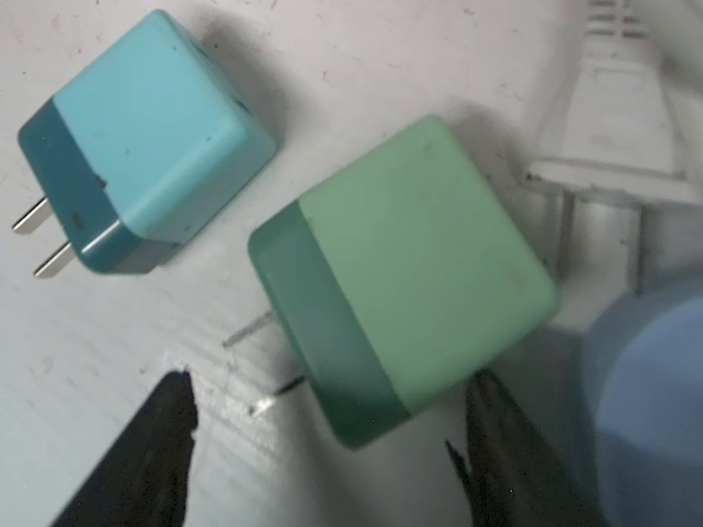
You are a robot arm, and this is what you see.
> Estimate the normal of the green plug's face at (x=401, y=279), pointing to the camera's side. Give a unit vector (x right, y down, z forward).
x=-0.16, y=-0.06, z=-0.99
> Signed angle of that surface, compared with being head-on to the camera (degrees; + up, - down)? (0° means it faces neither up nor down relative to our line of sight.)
2
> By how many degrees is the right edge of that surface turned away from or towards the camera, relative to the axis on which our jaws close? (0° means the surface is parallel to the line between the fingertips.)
Towards the camera by 12°
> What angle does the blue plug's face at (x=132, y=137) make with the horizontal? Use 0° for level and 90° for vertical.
4°
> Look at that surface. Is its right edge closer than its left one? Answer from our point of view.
Yes
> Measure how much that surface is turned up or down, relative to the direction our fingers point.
Up by 44°
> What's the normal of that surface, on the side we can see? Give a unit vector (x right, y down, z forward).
x=-0.14, y=-0.01, z=-0.99
